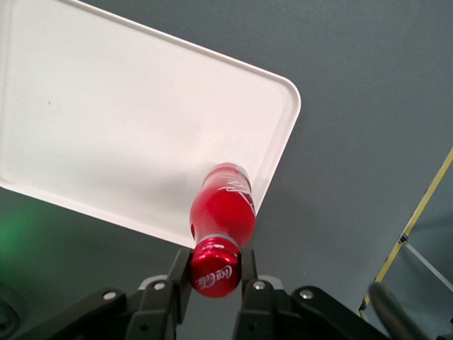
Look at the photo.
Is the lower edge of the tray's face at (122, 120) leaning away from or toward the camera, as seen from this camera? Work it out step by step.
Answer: Normal (right, down, forward): [-0.04, 0.30, -0.95]
Result: Away
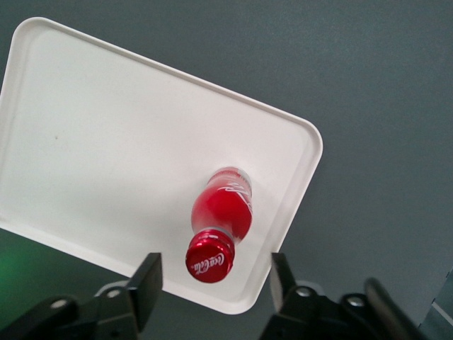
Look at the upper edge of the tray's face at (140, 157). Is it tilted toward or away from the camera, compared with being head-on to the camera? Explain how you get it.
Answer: Normal (right, down, forward): [-0.06, 0.17, -0.98]
Result: Toward
